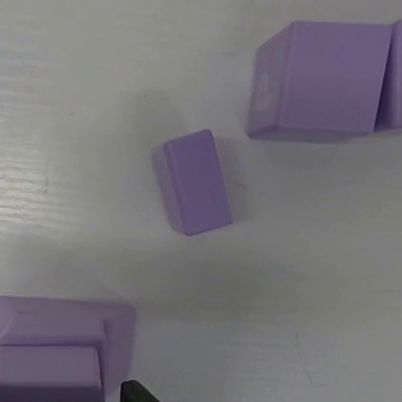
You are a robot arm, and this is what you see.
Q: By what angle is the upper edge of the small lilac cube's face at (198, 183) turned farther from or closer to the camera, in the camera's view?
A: 0°.
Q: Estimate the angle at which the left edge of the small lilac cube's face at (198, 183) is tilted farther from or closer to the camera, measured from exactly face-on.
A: Closer to the camera by 11°.
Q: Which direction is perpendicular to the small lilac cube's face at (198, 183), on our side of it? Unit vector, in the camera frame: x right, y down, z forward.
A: [0.19, 0.03, -0.98]
